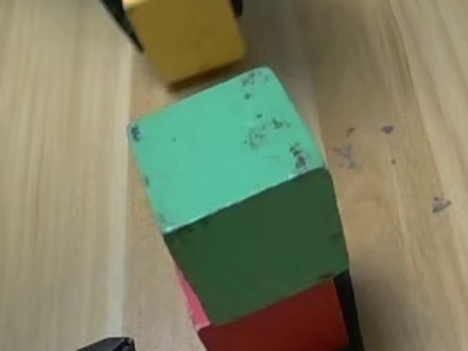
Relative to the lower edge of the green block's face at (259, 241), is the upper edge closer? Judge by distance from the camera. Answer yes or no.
Yes
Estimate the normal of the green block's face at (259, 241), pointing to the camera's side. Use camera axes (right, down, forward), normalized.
x=0.25, y=0.56, z=-0.79
